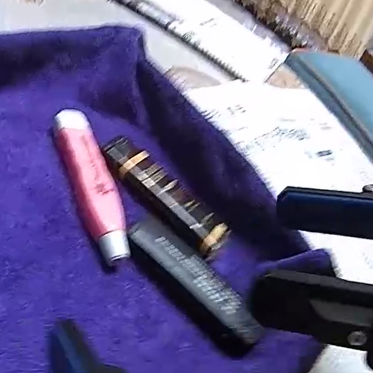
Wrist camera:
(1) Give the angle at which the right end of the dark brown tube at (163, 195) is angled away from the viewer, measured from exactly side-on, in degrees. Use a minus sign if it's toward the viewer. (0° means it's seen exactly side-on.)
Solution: -7
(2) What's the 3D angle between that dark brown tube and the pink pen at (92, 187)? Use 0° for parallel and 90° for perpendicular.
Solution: 31 deg.
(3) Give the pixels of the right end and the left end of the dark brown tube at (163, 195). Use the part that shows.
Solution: (216, 249) and (106, 143)
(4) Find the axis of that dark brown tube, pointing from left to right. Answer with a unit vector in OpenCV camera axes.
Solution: [0.75, 0.66, -0.10]
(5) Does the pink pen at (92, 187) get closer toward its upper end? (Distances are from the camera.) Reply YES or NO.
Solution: NO
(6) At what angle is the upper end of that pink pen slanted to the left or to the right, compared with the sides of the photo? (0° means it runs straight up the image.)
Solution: Left by 20 deg.
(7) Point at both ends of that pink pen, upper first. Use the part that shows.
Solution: (62, 110) and (118, 265)
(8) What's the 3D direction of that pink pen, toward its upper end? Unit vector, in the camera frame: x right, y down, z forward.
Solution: [-0.40, -0.78, 0.48]
